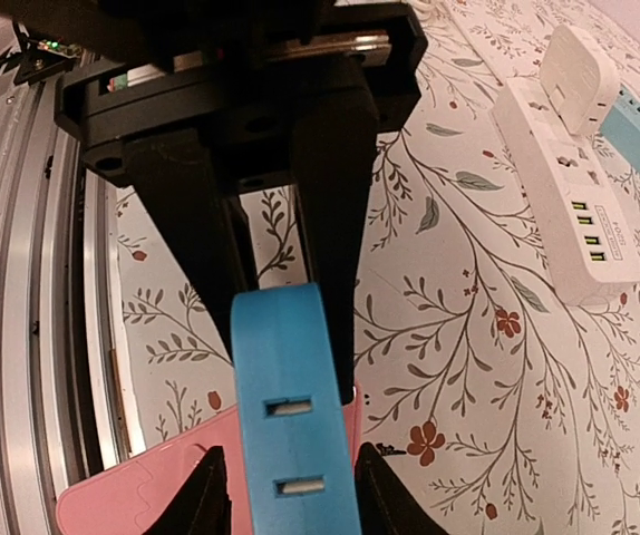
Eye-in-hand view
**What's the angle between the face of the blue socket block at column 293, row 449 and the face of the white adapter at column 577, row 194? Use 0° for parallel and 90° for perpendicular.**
3 deg

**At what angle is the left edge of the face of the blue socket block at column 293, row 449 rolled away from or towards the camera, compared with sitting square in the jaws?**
Away by 4 deg

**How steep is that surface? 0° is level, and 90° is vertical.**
3 deg

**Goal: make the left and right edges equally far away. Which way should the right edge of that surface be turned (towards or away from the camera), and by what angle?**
Turn it away from the camera by 4 deg

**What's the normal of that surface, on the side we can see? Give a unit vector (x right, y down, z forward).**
(0.00, -0.47, -0.88)

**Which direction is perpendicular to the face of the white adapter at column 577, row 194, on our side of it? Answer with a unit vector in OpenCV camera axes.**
(0.03, -0.44, -0.90)

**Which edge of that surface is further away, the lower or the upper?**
Upper

